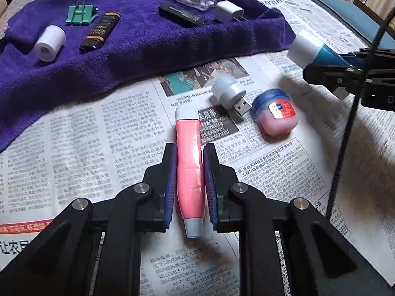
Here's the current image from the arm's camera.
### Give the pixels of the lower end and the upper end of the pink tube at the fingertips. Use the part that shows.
x=194, y=237 and x=185, y=105

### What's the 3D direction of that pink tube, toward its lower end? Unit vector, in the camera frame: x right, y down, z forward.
(0.08, 0.94, -0.33)

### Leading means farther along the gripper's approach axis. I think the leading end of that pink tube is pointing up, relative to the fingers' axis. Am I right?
yes

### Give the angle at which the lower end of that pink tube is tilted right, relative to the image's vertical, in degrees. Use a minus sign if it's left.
4

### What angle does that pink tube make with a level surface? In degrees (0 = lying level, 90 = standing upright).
5°

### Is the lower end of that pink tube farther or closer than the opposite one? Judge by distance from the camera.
closer

